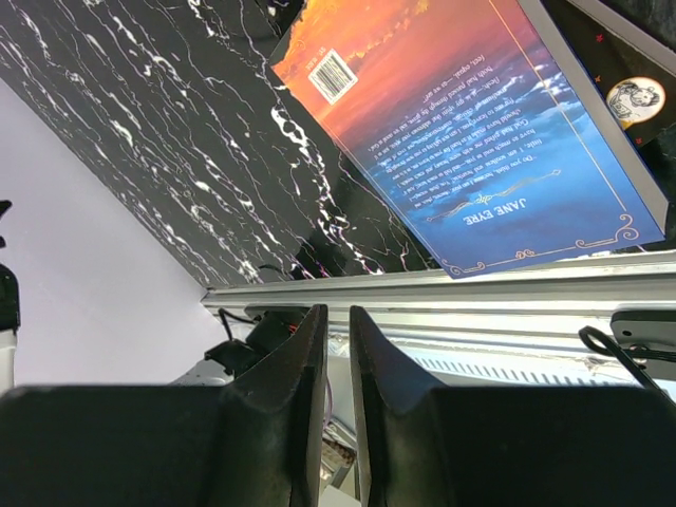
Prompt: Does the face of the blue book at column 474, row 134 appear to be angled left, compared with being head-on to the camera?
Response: yes

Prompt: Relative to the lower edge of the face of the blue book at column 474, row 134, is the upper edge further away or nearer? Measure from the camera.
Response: nearer

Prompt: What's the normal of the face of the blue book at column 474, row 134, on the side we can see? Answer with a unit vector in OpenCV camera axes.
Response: x=-0.54, y=0.67, z=-0.50

